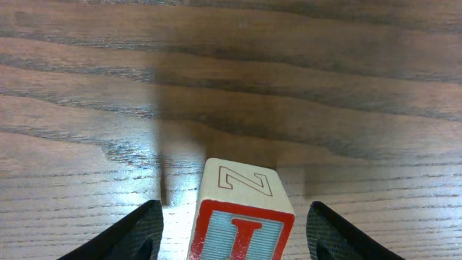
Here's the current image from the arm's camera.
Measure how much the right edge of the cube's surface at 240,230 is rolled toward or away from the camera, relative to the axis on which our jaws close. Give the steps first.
Normal (right, down, forward): x=0.05, y=0.22, z=-0.97
Line between the fingertips: x=1.00, y=0.01, z=-0.01
Result: Away from the camera by 3 deg.

